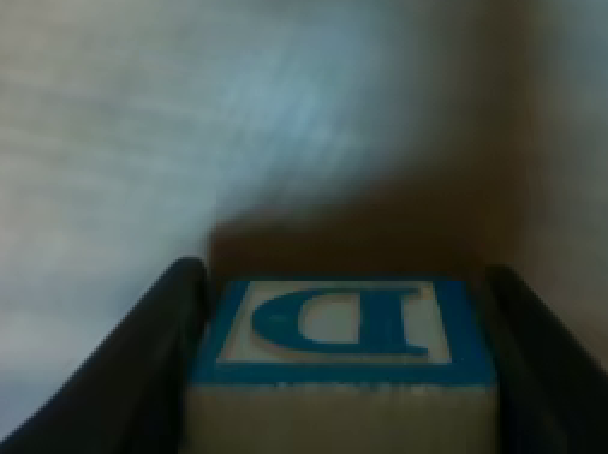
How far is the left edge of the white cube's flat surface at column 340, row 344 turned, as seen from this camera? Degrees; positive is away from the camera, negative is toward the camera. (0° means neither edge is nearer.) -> 2
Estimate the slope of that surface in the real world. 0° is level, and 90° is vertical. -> 89 degrees
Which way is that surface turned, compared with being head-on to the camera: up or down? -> up
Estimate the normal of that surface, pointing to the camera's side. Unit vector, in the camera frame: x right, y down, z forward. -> [-0.02, -0.96, -0.27]
